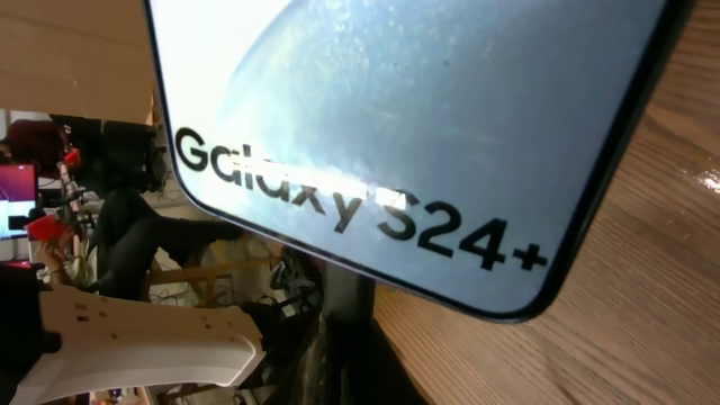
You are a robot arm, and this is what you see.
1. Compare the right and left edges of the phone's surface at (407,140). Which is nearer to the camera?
the right edge
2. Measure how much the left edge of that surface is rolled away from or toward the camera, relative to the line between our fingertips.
away from the camera by 23°
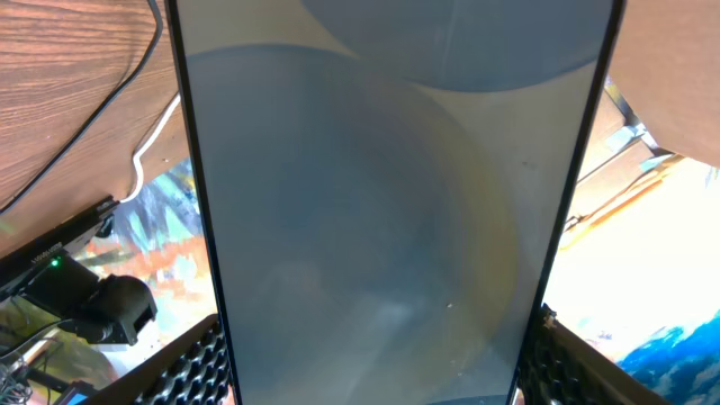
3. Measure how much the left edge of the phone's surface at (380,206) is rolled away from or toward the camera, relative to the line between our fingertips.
toward the camera by 1°
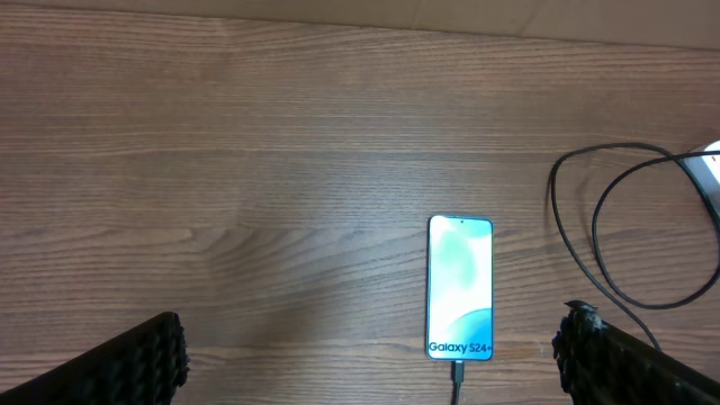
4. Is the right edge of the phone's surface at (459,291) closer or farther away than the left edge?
farther away
